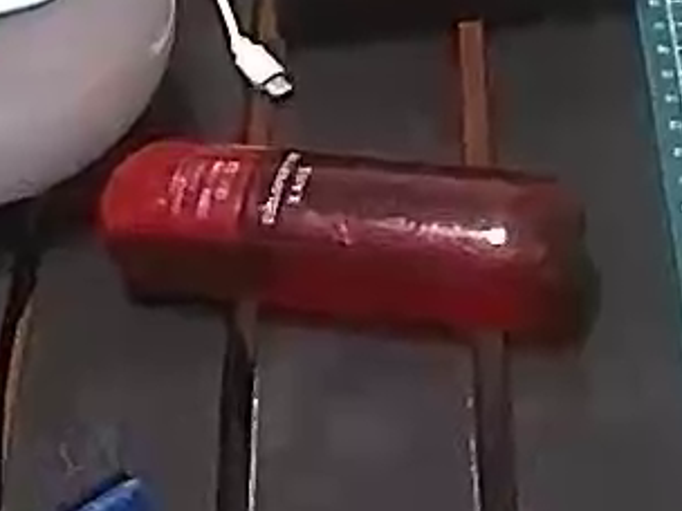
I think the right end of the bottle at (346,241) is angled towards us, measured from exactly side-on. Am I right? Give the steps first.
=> Ends: right (593,273); left (99,206)
Axis, left to right (right, down, forward): x=0.97, y=0.13, z=-0.21
Result: Yes
